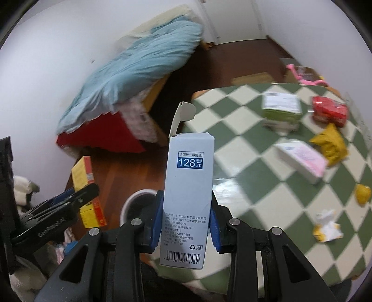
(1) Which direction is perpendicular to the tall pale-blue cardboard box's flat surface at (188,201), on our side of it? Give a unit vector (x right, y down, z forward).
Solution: [-0.16, -0.31, -0.94]
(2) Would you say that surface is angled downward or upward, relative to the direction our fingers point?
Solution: Upward
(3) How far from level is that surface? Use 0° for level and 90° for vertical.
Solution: 21°
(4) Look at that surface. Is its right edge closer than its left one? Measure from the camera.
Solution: Yes
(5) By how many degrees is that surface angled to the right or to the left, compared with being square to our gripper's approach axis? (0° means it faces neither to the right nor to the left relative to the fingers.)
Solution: 11° to the left
